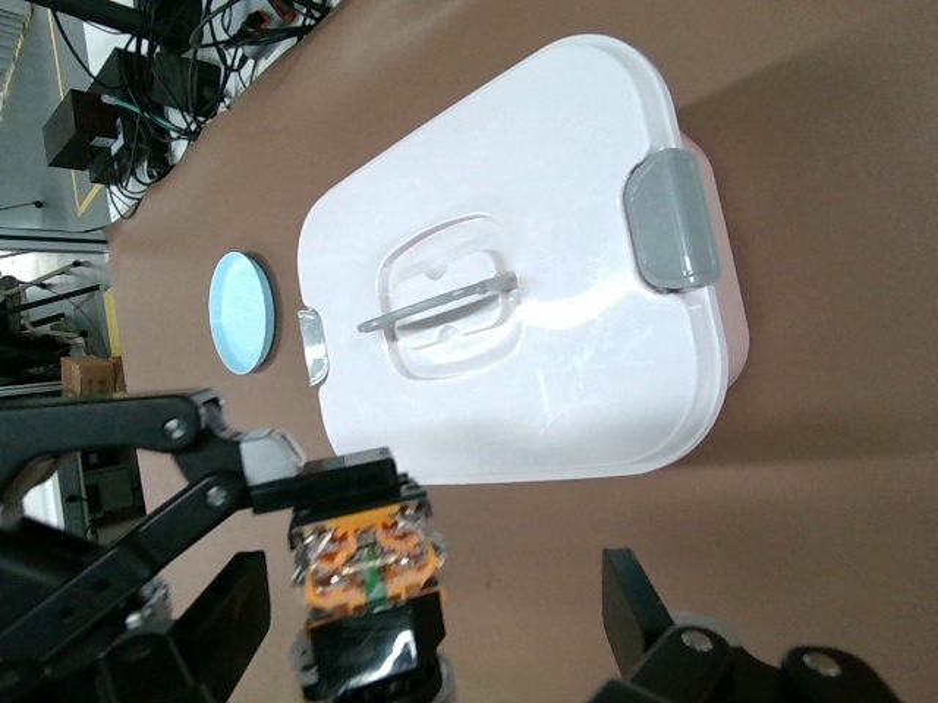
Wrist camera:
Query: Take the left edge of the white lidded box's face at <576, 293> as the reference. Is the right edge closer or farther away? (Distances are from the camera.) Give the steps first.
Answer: Normal (right, down, forward): x=-0.68, y=0.06, z=-0.74
Result: Closer
